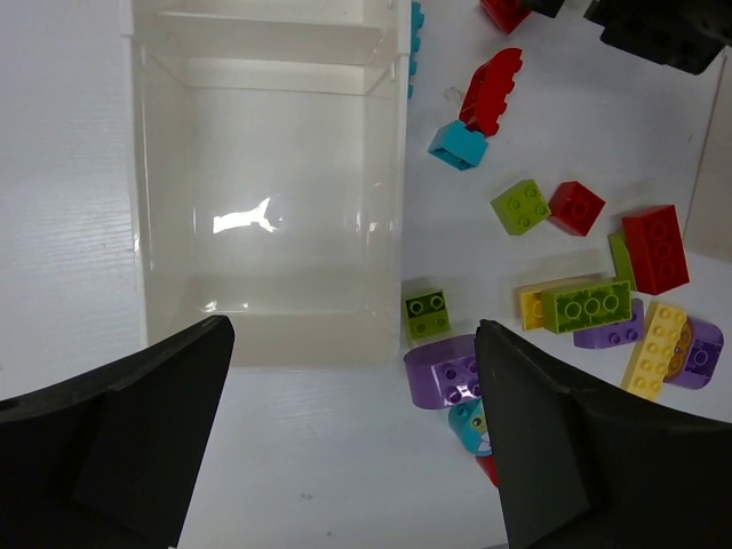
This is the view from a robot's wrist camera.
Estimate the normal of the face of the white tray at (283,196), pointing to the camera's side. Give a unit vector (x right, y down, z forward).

[0.17, 0.13, -0.98]

